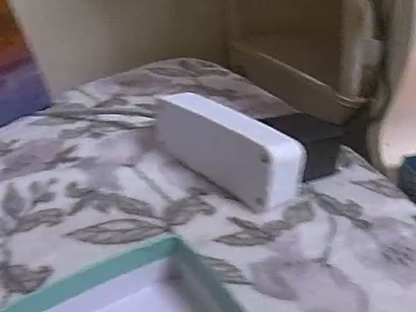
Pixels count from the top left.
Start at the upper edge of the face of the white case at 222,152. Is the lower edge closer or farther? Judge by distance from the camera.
farther
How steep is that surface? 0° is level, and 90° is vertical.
83 degrees
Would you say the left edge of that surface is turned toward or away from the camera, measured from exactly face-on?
away
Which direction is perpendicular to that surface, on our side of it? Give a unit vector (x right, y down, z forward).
[-0.75, 0.24, -0.61]
